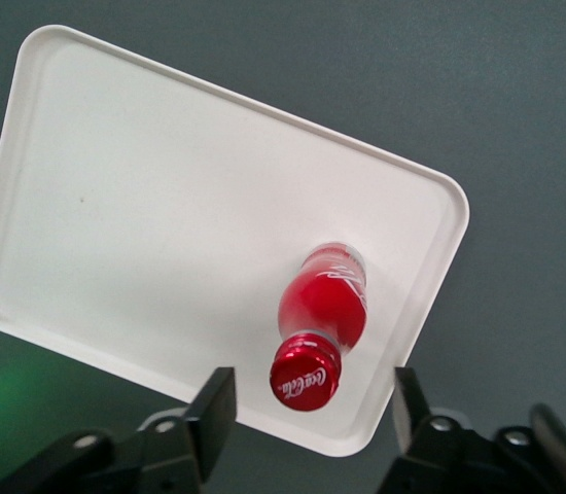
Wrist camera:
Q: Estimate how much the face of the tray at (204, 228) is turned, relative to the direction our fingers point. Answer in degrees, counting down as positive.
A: 3
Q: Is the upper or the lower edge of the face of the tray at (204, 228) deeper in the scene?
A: lower
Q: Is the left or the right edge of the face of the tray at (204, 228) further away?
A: left
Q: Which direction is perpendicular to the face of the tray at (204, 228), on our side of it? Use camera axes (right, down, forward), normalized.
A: (-0.18, 0.17, -0.97)
